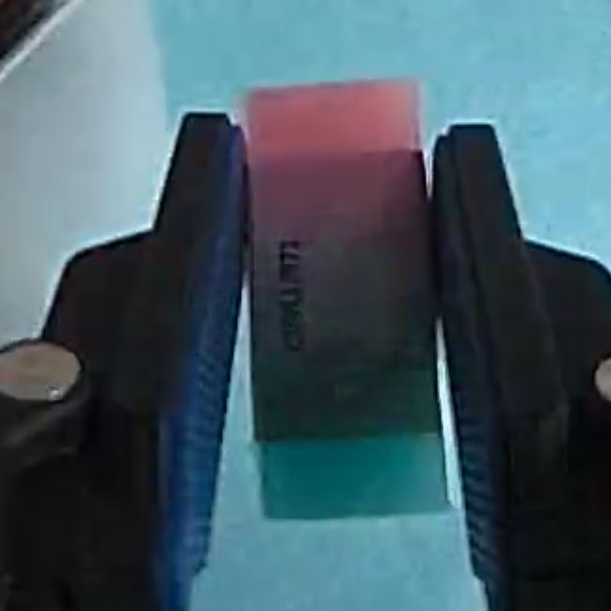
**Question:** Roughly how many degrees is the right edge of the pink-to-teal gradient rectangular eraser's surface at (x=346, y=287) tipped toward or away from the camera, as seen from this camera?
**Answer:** toward the camera by 4 degrees

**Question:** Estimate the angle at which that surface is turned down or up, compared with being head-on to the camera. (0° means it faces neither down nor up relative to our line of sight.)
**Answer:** up by 4 degrees

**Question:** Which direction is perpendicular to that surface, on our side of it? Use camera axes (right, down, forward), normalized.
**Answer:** (-0.11, -0.06, -0.99)

